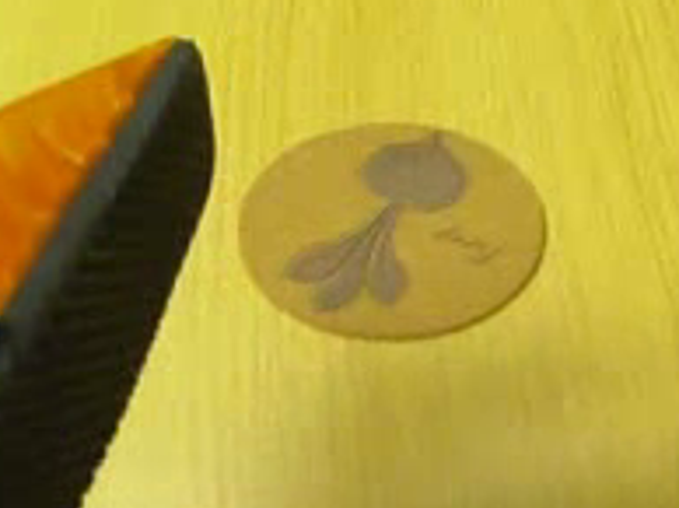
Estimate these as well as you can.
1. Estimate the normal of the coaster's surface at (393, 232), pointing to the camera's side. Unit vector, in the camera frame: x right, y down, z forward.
(-0.11, -0.43, -0.90)
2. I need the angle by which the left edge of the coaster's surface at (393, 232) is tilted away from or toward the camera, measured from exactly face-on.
5 degrees away.
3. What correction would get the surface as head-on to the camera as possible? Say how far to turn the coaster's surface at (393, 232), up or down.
Turn it 26 degrees down.
